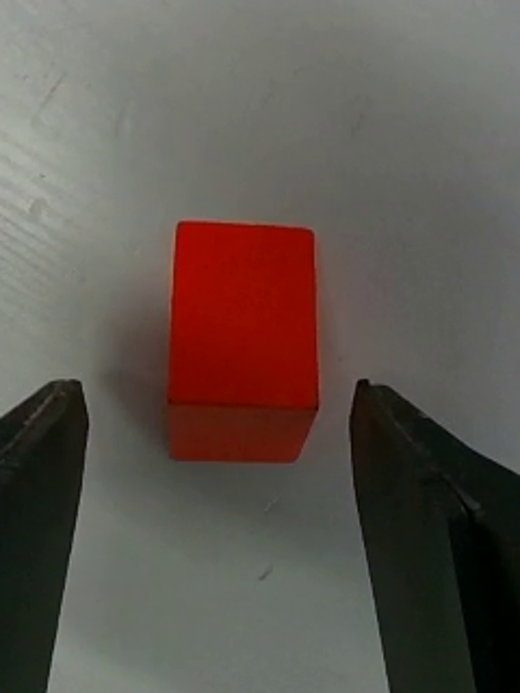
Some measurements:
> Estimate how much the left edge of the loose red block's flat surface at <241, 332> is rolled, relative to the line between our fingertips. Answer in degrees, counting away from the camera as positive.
-3
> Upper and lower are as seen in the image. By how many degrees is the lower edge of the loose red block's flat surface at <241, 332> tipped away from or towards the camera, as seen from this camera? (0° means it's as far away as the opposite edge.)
towards the camera by 6°
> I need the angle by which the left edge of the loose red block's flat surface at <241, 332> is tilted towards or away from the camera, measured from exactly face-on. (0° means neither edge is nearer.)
towards the camera by 3°
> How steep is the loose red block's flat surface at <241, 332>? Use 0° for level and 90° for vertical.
28°
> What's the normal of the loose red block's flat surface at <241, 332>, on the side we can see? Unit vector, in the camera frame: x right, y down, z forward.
x=0.08, y=-0.09, z=-0.99
